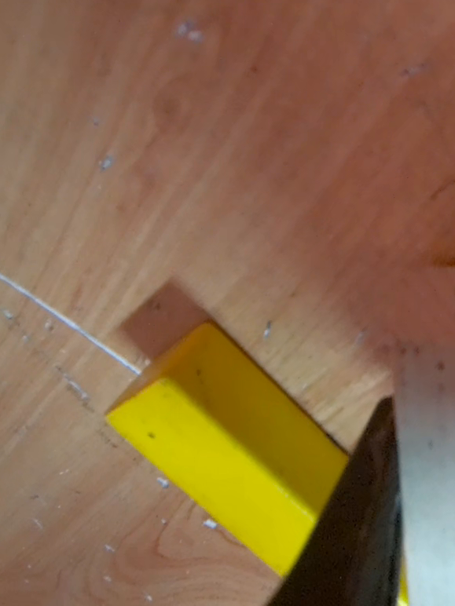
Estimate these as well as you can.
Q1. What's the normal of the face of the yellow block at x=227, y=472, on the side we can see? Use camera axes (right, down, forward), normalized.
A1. (-0.55, 0.63, -0.55)

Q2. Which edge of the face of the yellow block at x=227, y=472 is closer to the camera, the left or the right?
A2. the right edge

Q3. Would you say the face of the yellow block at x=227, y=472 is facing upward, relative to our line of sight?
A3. no

